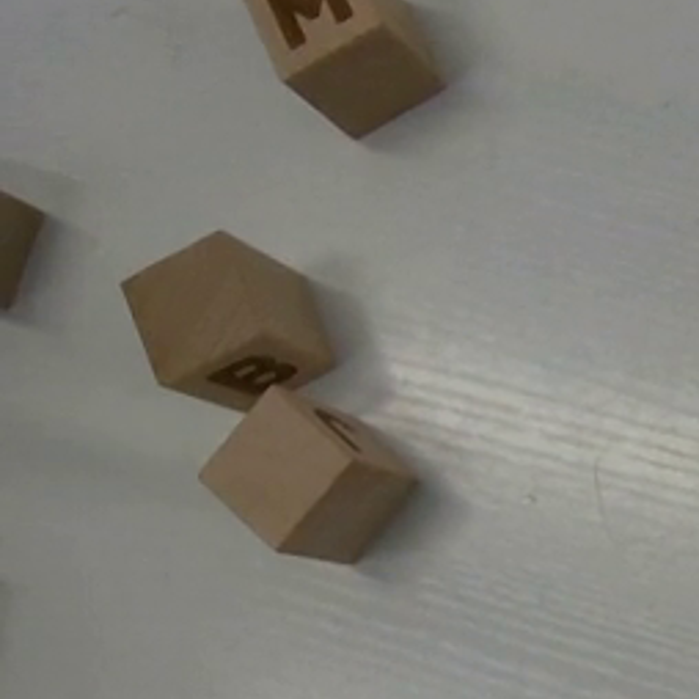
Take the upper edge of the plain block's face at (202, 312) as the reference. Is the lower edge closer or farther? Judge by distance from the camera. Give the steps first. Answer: Normal (right, down, forward): x=-0.51, y=-0.26, z=-0.82
Result: Closer
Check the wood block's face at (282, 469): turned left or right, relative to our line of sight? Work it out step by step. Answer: Normal (right, down, forward): x=-0.54, y=-0.29, z=-0.79
Result: Left
